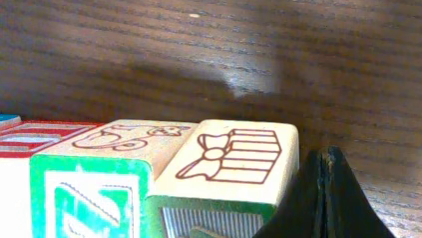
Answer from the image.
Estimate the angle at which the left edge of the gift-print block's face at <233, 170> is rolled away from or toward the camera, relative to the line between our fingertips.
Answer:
Toward the camera by 2°.
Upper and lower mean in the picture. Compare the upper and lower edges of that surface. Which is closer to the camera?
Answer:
The lower edge.
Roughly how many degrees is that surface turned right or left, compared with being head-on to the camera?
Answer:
Left by 7°.
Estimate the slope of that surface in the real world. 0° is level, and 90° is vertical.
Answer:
77°.
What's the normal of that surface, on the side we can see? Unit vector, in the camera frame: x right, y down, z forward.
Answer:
x=-0.08, y=-0.89, z=-0.46
